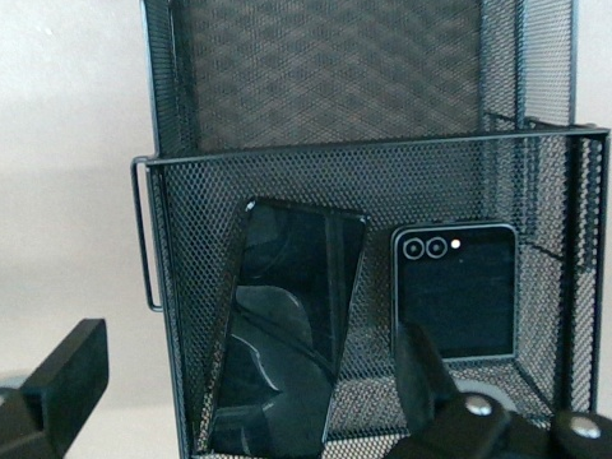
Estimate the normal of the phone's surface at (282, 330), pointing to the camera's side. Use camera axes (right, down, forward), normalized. [0.06, 0.27, -0.96]
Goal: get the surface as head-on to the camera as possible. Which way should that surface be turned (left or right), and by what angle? turn it 1° left
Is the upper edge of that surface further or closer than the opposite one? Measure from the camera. closer
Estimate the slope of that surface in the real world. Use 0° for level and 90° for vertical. 3°
